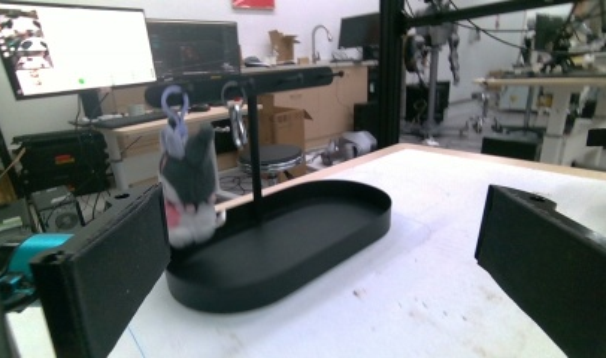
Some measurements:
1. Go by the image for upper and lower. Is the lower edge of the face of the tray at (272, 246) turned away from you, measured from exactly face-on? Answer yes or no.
No
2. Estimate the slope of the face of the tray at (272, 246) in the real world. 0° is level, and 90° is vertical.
1 deg
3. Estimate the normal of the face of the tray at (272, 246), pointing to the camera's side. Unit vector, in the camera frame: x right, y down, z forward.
x=-0.04, y=-0.94, z=-0.34
